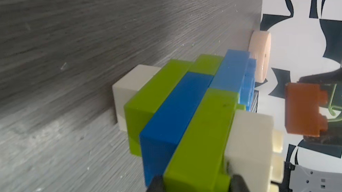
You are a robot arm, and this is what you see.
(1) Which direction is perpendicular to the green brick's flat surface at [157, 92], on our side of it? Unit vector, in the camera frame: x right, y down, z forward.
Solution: x=-0.10, y=-0.83, z=-0.55
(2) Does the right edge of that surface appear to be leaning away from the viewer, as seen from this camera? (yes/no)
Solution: no
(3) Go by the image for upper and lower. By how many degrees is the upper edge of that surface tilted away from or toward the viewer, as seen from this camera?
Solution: away by 57°
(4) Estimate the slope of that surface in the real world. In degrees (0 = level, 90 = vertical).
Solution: 89°
